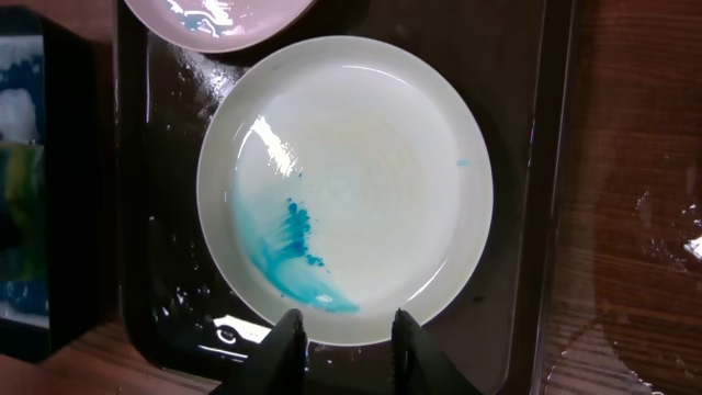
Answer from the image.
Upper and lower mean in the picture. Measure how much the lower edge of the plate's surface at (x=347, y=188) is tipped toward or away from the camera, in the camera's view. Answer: Away from the camera by 5°.
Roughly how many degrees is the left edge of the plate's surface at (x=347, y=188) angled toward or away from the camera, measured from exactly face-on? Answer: Away from the camera by 16°.
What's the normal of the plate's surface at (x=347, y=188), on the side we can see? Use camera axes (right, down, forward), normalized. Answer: x=-0.26, y=0.10, z=-0.96
